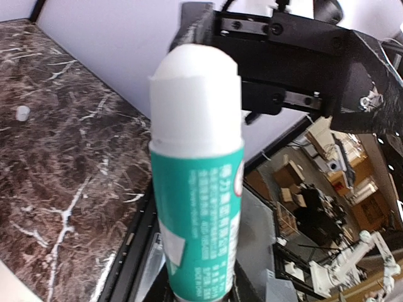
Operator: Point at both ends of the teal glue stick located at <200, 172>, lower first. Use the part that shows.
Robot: <205, 301> and <194, 44>
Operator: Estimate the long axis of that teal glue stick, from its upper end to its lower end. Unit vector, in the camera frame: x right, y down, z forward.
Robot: [0.04, 0.96, 0.27]
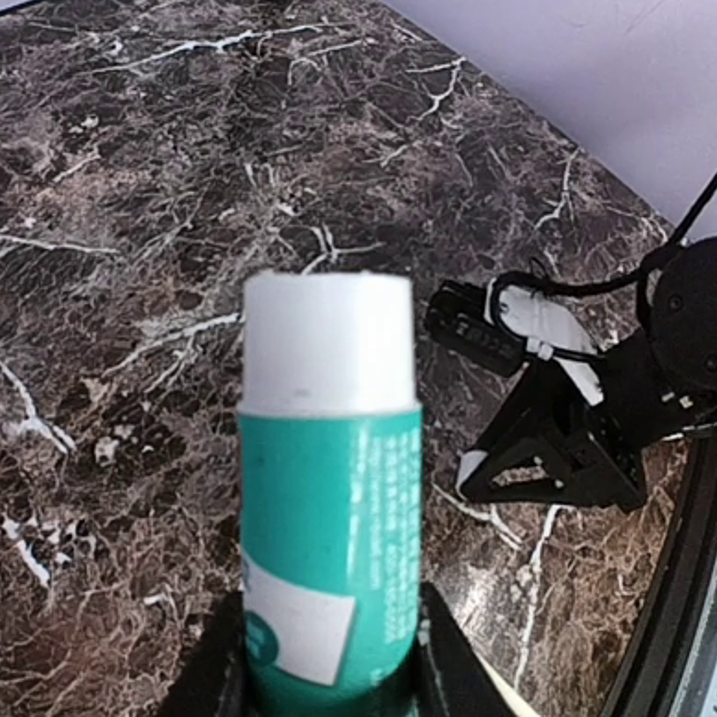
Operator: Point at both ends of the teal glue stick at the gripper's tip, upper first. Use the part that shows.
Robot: <322, 273> and <333, 716>
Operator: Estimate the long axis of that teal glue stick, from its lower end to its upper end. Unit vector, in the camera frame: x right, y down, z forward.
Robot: [-0.03, -1.00, 0.02]
